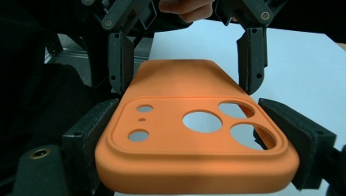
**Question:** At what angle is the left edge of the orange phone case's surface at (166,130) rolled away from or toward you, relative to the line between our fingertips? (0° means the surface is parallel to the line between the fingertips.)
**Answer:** 0 degrees

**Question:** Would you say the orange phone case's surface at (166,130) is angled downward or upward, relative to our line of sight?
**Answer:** upward

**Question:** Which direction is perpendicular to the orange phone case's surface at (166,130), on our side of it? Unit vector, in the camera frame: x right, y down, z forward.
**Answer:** [0.01, -0.87, -0.50]

